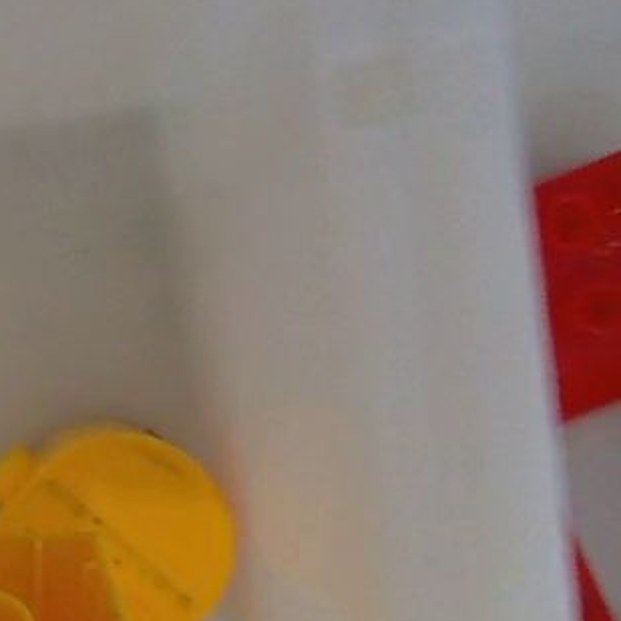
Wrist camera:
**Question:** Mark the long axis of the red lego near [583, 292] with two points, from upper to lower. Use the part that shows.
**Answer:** [574, 162] and [592, 420]

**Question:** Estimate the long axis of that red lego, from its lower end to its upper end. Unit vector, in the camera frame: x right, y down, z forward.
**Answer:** [-0.14, -0.99, -0.10]

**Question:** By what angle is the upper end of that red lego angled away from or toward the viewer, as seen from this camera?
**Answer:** 7 degrees toward the viewer.

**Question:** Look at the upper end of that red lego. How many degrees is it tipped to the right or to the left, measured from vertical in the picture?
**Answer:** 4 degrees to the left.

